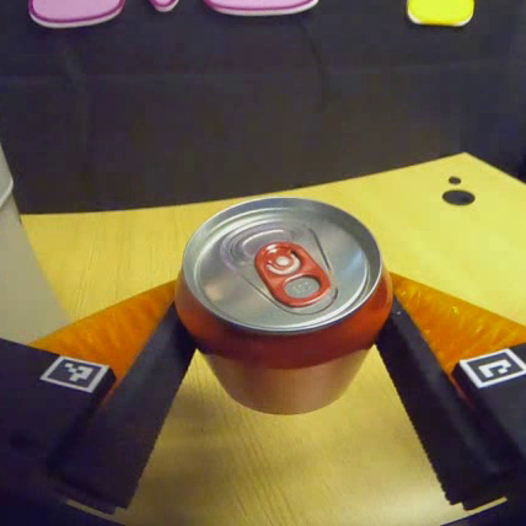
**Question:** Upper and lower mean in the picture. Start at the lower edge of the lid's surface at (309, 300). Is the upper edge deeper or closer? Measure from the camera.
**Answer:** Deeper.

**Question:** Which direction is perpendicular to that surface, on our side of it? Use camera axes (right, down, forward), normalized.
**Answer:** [-0.05, -0.41, -0.91]

